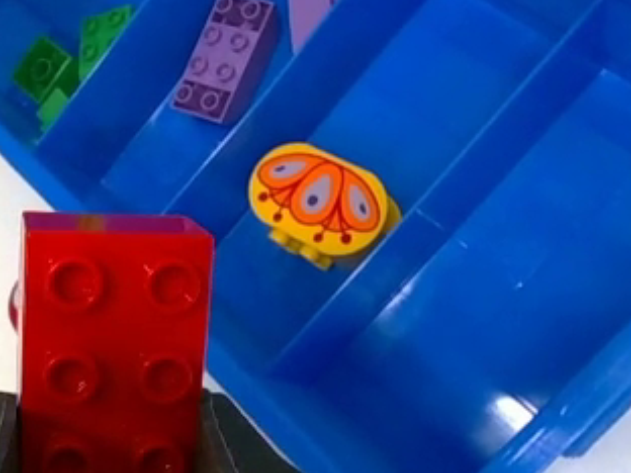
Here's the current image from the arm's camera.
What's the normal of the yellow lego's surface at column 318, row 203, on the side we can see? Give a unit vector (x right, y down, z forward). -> (-0.28, -0.22, -0.93)
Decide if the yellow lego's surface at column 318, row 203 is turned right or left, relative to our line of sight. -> left
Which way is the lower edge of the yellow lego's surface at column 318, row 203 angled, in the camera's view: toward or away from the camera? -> toward
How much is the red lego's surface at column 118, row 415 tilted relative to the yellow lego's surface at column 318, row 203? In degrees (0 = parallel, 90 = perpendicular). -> 43°
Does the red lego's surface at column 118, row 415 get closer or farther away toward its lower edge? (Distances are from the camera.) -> farther away
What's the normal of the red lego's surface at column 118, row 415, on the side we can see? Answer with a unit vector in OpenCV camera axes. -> (0.34, 0.16, -0.93)
